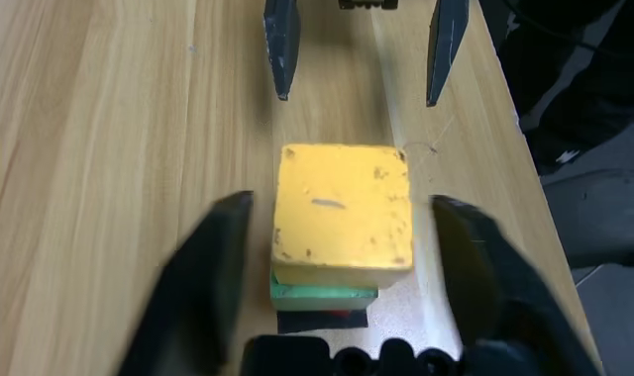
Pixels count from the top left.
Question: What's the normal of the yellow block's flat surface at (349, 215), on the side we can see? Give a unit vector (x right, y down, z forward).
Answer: (0.04, -0.41, -0.91)

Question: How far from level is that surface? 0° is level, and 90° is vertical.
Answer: 2°

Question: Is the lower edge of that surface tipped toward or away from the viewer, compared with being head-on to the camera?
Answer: toward the viewer

